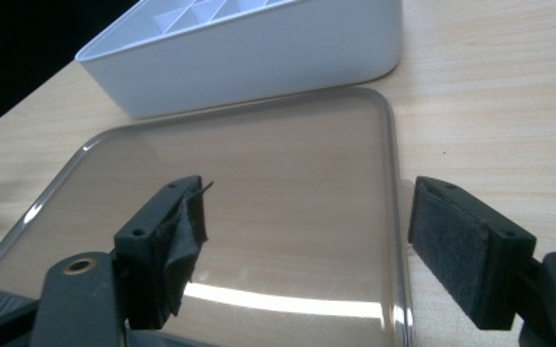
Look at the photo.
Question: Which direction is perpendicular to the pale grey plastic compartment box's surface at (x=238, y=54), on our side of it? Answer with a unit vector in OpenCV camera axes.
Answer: (-0.20, 0.80, -0.57)

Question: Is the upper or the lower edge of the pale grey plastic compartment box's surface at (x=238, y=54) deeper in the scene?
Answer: lower

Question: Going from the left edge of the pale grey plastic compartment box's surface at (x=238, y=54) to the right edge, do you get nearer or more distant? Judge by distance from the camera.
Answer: nearer

